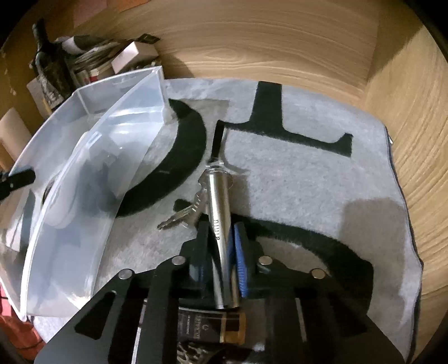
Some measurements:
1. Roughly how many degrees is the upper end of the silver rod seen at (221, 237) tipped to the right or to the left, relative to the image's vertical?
To the left by 4 degrees.
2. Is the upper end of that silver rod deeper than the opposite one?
Yes.
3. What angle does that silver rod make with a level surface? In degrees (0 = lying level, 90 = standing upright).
4 degrees.
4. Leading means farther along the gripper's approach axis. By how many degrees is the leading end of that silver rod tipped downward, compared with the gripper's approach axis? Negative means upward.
-45
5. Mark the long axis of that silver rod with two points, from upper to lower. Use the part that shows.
(216, 166) and (226, 308)
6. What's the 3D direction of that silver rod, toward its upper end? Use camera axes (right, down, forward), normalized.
x=-0.08, y=-0.85, z=0.52
